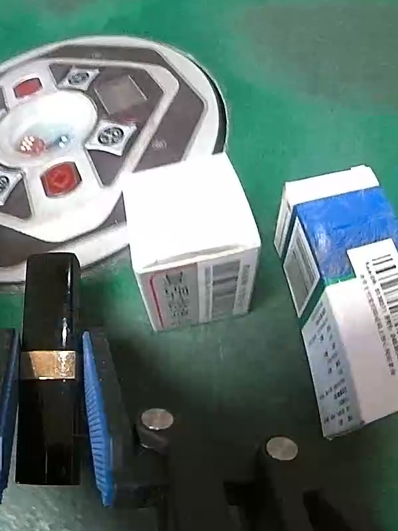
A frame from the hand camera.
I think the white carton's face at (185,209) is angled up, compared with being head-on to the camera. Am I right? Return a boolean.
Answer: True
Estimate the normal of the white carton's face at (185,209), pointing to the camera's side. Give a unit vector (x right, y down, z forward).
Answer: (-0.04, -0.50, -0.87)
